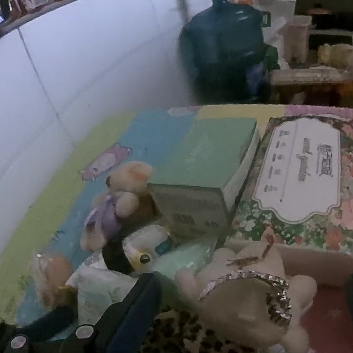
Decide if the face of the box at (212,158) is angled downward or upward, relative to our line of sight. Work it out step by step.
Normal (right, down, forward): [-0.34, -0.73, -0.60]
Result: Up.
